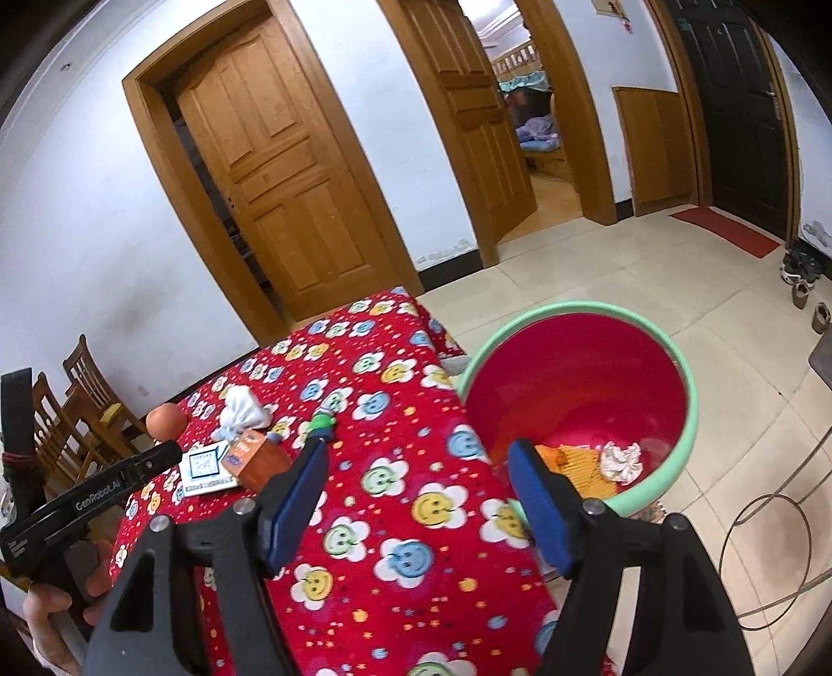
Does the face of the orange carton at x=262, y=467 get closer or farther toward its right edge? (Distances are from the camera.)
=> Farther.
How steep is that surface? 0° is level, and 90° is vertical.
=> 84 degrees.
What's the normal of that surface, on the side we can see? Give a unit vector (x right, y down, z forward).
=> (0.78, -0.06, -0.62)
